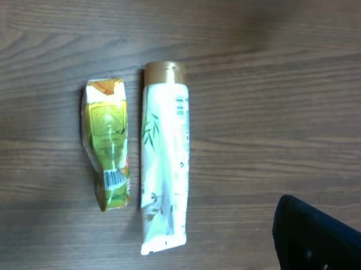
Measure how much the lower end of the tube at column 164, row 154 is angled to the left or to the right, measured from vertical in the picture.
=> 0 deg.
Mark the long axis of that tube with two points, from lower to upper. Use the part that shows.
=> column 164, row 256 and column 164, row 62
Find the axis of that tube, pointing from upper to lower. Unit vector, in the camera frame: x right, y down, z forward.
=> (0.00, 1.00, 0.04)
